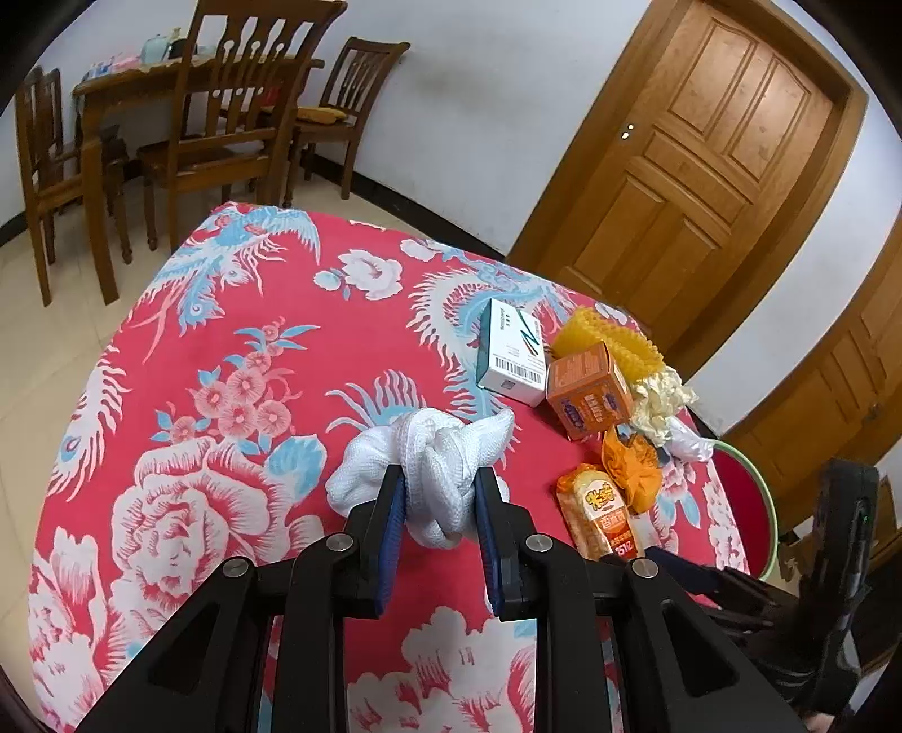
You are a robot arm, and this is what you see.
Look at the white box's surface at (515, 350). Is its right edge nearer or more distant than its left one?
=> more distant
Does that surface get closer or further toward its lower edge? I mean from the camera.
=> closer
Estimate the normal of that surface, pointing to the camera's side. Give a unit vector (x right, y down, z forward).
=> x=0.39, y=-0.64, z=-0.67
